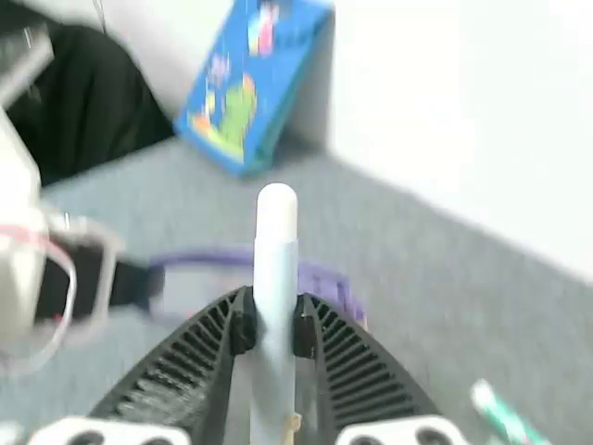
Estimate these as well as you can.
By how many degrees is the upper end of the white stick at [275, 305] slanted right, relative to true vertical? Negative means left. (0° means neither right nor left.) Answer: 6
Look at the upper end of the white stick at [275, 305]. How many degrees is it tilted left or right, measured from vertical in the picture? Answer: right by 1°
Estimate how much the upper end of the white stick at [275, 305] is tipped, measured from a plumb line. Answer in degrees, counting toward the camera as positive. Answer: -29
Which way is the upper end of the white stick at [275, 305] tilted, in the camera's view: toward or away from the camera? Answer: toward
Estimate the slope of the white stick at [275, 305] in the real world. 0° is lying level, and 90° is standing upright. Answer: 61°
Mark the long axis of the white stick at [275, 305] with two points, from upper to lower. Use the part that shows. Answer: [278, 183] and [271, 444]
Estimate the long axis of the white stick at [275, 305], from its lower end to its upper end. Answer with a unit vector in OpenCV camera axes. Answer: [0.03, -0.98, -0.19]
